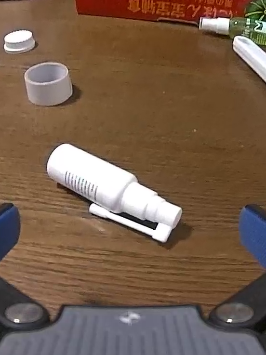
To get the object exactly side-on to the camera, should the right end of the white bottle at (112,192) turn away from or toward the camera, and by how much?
turn it 16° away from the camera
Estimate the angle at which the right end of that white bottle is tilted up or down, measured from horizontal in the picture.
31° down
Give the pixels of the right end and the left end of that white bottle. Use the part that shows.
(174,228) and (51,153)
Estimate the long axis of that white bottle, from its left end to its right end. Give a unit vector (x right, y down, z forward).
(0.84, 0.49, -0.25)
